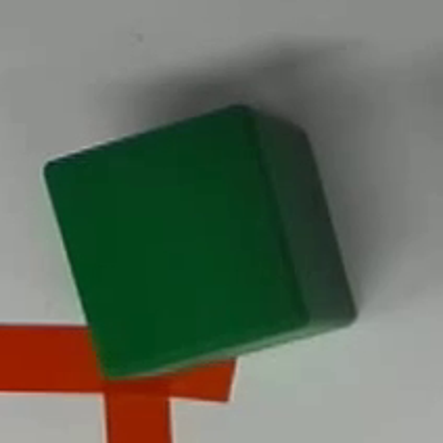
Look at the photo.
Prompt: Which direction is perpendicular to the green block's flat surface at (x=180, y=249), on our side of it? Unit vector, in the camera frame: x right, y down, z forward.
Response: [-0.31, -0.05, -0.95]

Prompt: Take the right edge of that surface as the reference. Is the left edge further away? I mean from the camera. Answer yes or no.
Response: Yes.

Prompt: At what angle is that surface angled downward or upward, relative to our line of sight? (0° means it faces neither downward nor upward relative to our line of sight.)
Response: Up by 2°.

